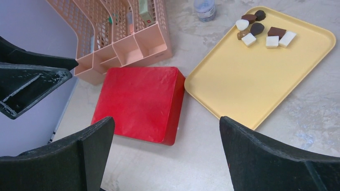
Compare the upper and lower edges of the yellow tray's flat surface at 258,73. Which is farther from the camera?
the upper edge
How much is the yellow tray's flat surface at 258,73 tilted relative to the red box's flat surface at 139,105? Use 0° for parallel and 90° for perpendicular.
1 degree
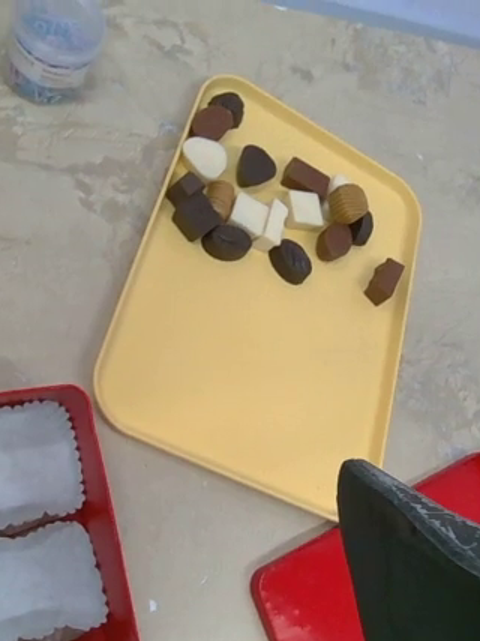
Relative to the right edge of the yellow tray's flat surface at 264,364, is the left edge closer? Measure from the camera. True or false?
true
